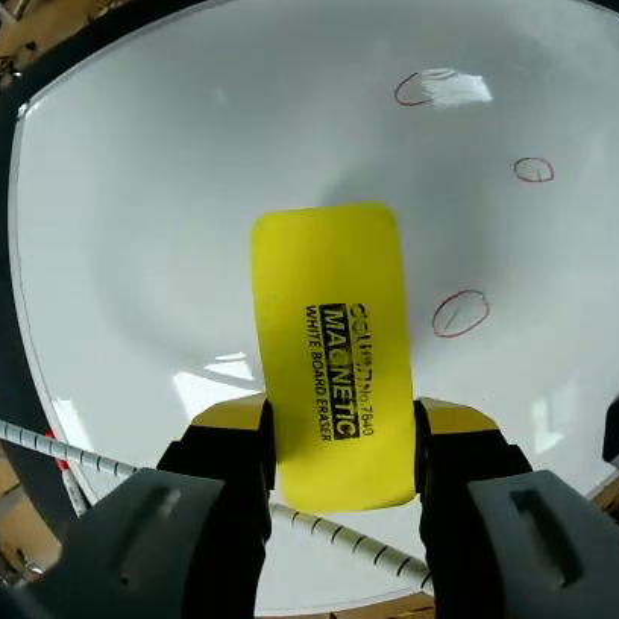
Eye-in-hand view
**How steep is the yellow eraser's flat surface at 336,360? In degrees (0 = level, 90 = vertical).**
7 degrees

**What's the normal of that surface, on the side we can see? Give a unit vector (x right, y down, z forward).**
[-0.11, -0.01, -0.99]

